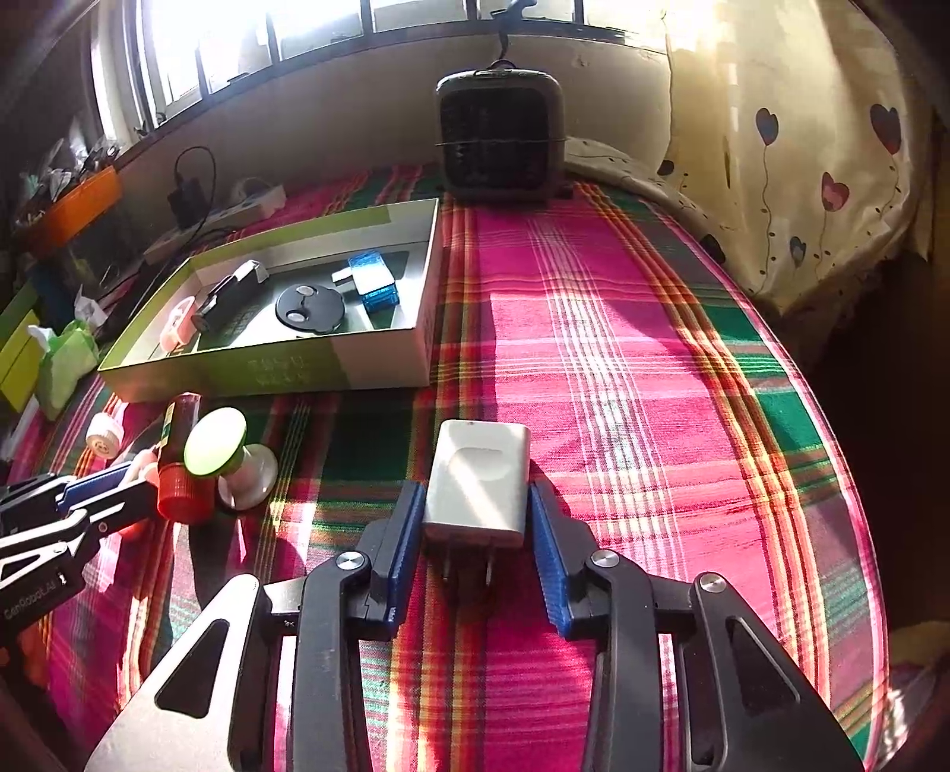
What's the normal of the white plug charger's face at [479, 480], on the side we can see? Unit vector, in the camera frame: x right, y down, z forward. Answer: x=-0.02, y=-0.67, z=-0.74
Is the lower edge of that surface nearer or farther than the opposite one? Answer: nearer
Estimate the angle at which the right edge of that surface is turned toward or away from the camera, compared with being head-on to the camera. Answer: toward by 1°
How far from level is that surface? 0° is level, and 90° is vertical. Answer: 2°
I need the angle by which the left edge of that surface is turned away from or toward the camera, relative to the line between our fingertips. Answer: away by 2°
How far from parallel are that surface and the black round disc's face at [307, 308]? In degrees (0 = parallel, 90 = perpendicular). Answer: 26°
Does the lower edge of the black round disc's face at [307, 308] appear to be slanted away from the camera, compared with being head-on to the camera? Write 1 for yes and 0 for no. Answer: 0
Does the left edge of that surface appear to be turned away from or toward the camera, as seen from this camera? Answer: toward
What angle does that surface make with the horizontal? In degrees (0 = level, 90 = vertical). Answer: 29°
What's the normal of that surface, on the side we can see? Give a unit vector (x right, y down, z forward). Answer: x=0.42, y=-0.64, z=-0.64
